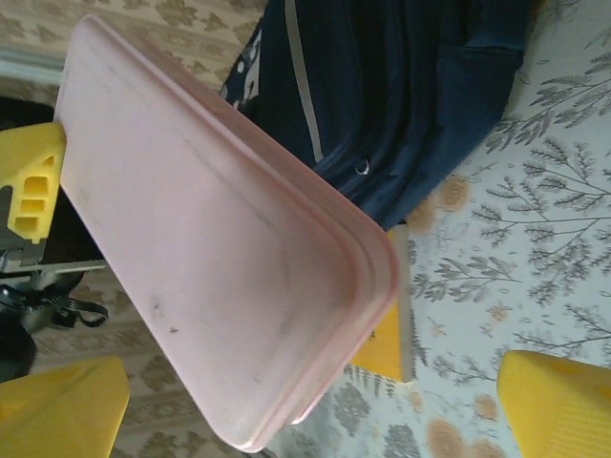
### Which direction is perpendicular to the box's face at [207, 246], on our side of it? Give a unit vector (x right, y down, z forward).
(-0.61, 0.05, -0.79)

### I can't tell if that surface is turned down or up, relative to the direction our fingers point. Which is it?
up

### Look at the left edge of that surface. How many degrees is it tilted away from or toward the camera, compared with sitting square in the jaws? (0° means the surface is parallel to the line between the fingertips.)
37° away

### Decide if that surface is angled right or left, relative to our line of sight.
left

